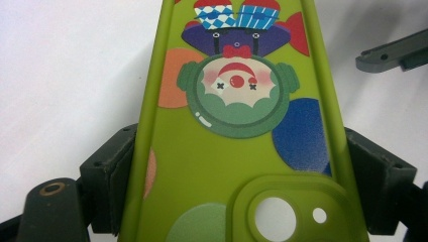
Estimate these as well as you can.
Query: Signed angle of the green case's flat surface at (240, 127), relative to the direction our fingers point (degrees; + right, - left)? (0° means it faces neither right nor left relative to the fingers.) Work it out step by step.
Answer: Normal (right, down, forward): x=-0.02, y=-0.41, z=-0.91
Fingers: x=0.00, y=-0.30, z=0.95
Result: -2
